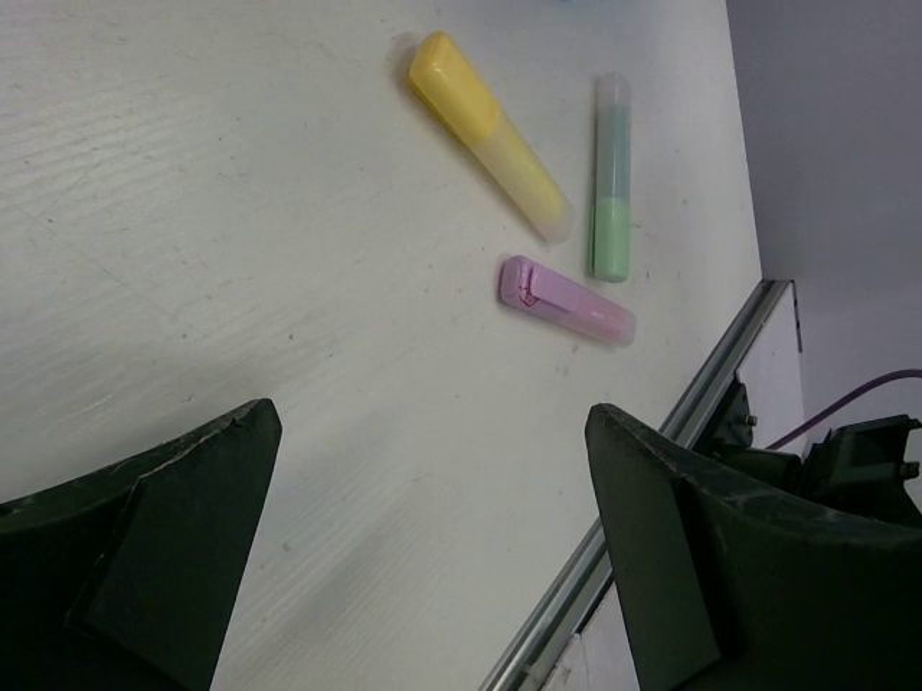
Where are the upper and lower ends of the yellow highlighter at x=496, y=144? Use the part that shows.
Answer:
x=418, y=45 and x=568, y=236
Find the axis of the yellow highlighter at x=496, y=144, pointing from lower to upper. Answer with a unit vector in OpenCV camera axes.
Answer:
[-0.58, -0.44, -0.69]
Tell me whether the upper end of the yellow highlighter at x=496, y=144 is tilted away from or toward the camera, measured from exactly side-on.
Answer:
toward the camera
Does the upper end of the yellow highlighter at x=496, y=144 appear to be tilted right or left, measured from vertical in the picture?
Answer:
left
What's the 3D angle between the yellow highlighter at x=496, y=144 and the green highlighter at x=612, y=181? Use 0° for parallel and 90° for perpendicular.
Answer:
68°
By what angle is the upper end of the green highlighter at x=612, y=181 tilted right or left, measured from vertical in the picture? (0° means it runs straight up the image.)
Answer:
0°
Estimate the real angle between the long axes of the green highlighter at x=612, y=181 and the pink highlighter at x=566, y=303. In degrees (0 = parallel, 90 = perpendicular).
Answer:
82°
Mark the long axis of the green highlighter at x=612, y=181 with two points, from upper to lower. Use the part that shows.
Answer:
x=613, y=72 and x=611, y=281
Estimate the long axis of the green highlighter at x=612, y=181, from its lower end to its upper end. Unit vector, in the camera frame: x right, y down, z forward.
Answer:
[0.03, -1.00, 0.06]
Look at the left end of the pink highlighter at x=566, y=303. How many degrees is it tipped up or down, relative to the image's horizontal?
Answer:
up by 25°
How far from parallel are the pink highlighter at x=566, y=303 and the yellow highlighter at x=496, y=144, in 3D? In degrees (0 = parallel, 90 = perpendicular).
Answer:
15°
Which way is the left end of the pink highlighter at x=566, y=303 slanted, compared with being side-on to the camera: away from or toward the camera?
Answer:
toward the camera
